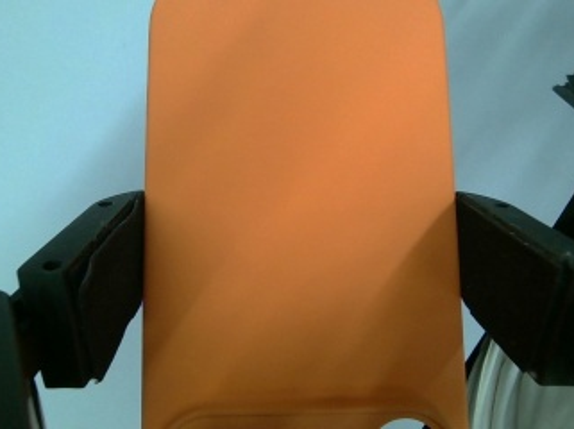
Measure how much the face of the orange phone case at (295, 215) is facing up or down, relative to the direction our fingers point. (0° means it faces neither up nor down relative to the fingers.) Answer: 22° up
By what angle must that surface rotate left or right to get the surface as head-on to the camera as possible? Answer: turn it 5° left
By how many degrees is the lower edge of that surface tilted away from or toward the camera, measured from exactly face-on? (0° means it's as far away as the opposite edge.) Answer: 5° toward the camera
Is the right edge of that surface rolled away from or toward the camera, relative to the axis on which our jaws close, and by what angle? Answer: 2° away from the camera
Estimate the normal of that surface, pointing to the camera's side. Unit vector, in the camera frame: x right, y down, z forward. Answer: (0.07, -0.08, -0.99)
